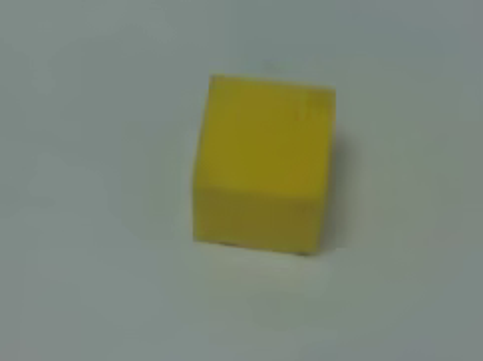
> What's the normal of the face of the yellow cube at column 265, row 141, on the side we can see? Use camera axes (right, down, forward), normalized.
(0.01, -0.50, -0.86)
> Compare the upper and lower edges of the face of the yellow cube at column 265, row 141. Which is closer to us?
The lower edge
